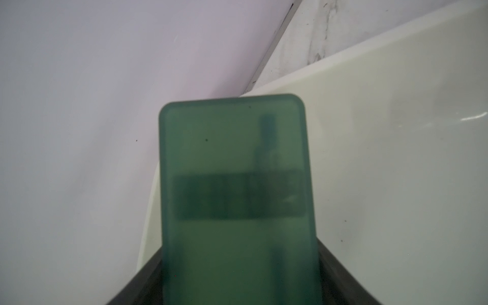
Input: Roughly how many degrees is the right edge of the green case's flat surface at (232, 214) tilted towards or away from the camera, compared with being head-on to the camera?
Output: Towards by 4°
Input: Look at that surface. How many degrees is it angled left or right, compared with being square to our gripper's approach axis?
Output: Left by 2°
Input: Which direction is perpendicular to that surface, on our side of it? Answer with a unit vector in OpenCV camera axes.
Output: (-0.01, -0.02, -1.00)
